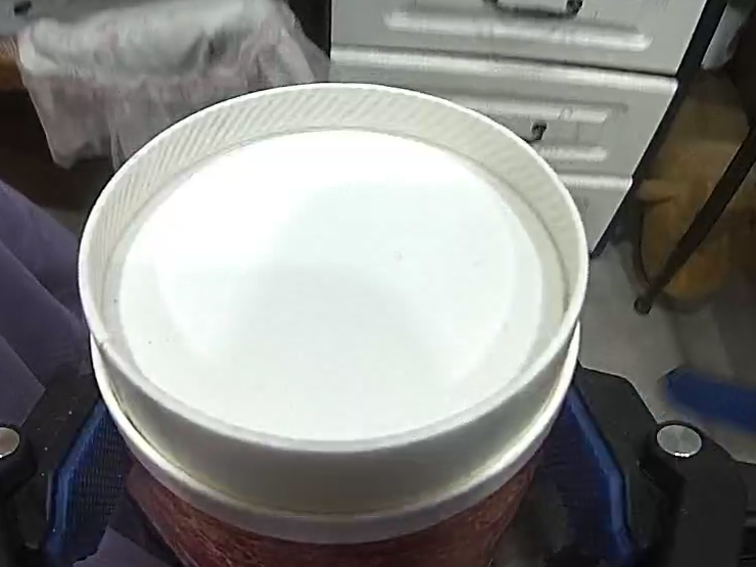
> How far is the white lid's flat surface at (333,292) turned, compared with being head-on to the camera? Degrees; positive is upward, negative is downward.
38
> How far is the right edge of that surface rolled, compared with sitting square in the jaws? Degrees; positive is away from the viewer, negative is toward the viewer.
-2
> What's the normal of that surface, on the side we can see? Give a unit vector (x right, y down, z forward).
x=0.01, y=-0.62, z=-0.78
